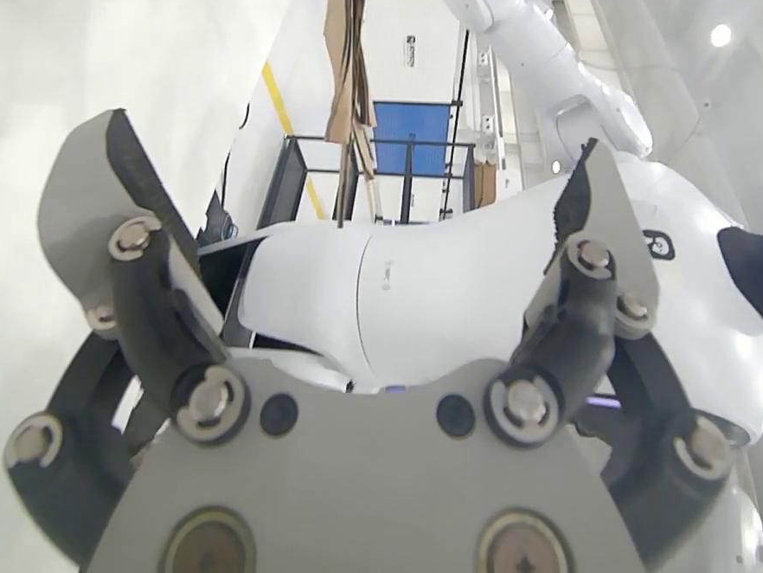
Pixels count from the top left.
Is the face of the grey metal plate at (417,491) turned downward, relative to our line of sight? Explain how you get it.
Normal (right, down, forward): [-0.04, -0.57, -0.82]
Result: No
